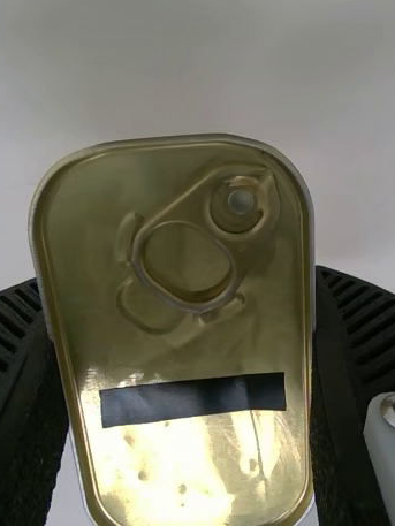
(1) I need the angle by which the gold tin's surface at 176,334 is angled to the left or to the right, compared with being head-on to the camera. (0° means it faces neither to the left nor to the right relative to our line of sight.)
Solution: left by 2°
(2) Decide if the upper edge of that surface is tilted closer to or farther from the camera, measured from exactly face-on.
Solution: closer
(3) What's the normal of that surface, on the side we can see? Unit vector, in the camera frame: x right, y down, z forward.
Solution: [0.01, 0.19, -0.98]
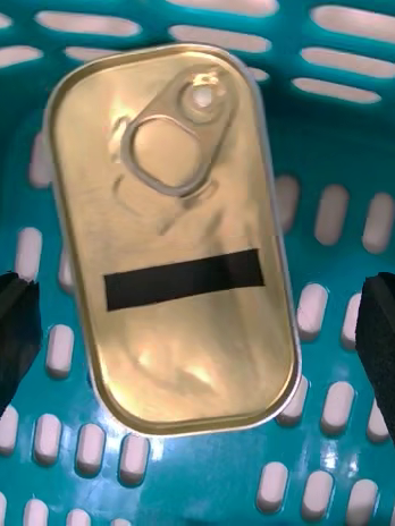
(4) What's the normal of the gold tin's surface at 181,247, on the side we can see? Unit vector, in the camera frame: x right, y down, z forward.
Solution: [-0.18, 0.04, -0.98]
